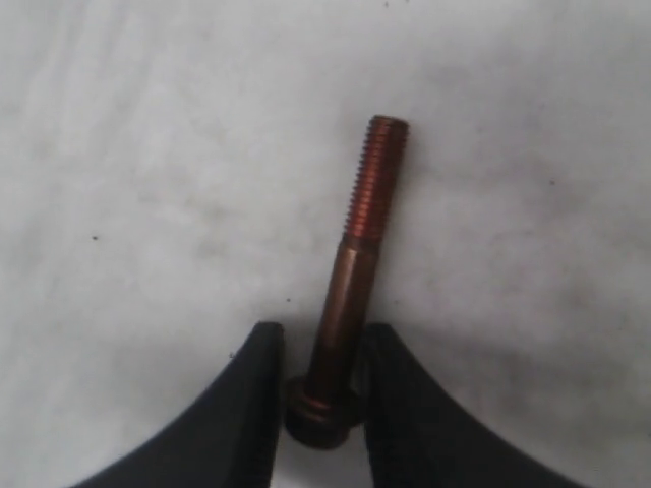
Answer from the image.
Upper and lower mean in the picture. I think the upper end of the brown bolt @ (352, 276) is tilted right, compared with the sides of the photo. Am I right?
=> Yes.
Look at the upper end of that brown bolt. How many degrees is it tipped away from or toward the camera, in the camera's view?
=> Toward the camera by 11°.
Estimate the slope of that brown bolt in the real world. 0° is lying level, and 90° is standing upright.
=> 6°.
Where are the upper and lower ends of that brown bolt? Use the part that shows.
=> (391, 117) and (311, 446)
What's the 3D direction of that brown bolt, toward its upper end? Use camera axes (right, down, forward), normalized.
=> x=0.23, y=-0.97, z=-0.12
